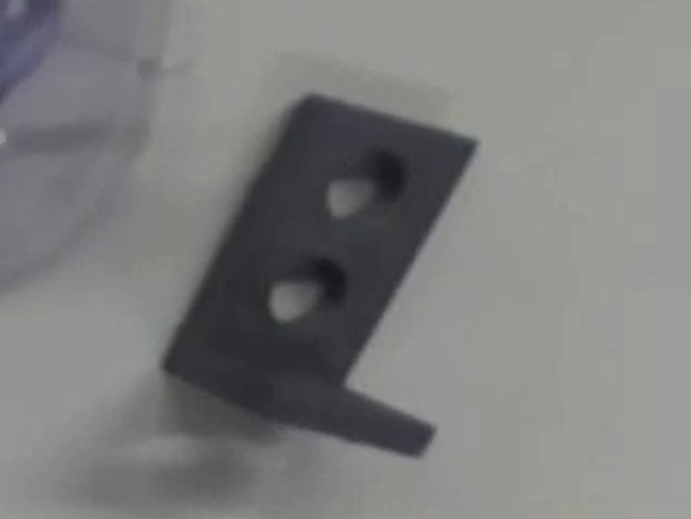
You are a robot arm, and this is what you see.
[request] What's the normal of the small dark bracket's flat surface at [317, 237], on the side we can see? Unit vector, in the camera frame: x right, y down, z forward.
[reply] x=0.45, y=0.13, z=-0.88
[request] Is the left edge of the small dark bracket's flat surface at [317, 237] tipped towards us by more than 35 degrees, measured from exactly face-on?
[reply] no
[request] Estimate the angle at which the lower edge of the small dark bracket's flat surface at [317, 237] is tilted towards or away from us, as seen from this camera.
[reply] away by 7 degrees
